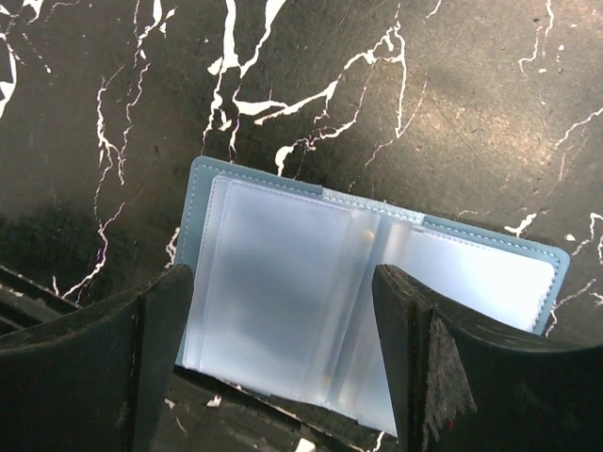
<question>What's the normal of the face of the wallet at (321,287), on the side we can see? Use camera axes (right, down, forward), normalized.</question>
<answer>[-0.15, 0.21, -0.97]</answer>
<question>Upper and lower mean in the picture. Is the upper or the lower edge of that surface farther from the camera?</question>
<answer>The lower edge.</answer>
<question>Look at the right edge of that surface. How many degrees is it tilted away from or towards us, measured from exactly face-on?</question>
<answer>6 degrees towards us.</answer>
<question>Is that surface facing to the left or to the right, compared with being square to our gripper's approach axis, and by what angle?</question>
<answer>13 degrees to the left.</answer>
